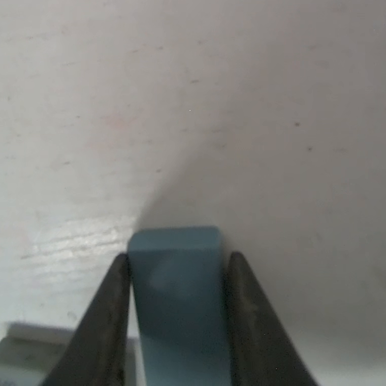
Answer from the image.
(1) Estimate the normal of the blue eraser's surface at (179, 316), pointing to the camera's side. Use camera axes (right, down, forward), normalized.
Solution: [-0.10, 0.42, -0.90]
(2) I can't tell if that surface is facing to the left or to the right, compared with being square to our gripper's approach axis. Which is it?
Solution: To the left
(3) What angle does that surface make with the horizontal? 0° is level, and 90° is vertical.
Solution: 1°
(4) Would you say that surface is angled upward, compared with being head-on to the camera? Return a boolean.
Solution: False
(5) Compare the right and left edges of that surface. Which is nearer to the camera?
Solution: The right edge
